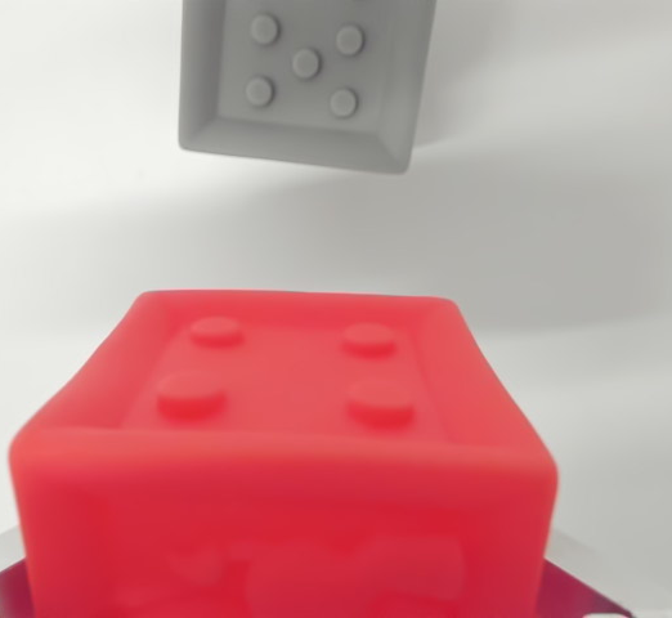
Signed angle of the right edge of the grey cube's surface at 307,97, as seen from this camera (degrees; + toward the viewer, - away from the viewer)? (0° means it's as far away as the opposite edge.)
-1
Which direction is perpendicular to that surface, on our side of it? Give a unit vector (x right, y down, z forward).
[0.06, 0.33, -0.94]
